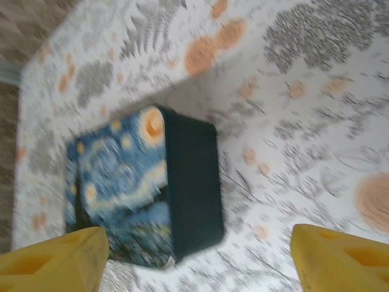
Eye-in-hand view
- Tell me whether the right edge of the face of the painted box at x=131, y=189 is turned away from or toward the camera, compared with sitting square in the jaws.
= Toward the camera
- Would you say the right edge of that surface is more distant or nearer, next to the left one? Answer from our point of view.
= Nearer
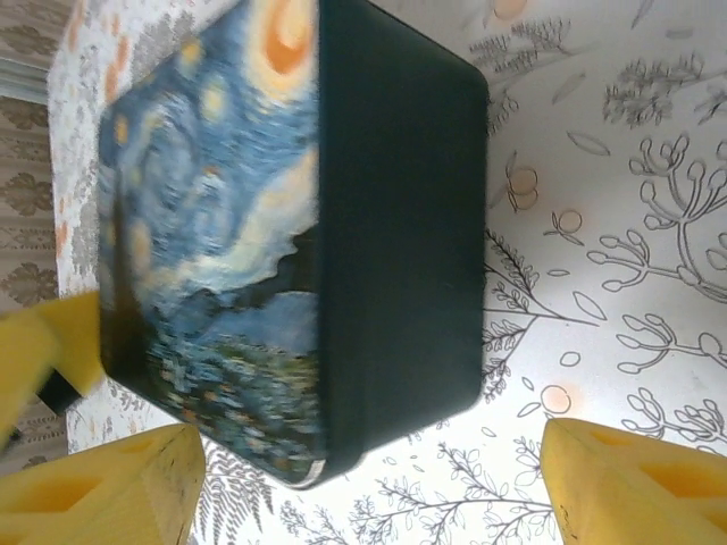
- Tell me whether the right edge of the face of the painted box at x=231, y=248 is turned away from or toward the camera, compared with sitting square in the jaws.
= Toward the camera
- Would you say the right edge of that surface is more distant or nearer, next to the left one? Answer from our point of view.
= Nearer
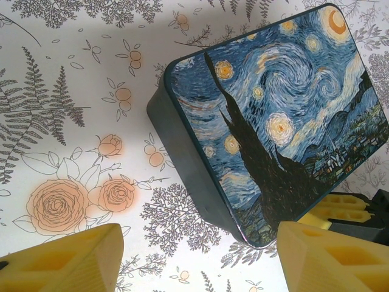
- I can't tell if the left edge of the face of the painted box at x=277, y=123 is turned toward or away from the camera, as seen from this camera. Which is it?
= Toward the camera
